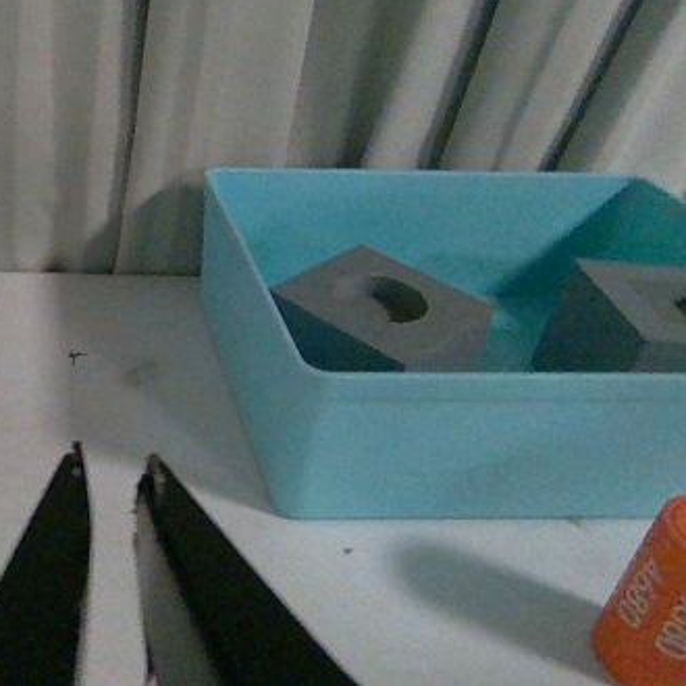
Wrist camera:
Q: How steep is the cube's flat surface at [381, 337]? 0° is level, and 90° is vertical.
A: 2 degrees
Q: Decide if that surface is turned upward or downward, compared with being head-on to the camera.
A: up
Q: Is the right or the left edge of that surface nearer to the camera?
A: left
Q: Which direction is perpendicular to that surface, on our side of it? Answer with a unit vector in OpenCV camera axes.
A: (0.23, -0.78, -0.58)
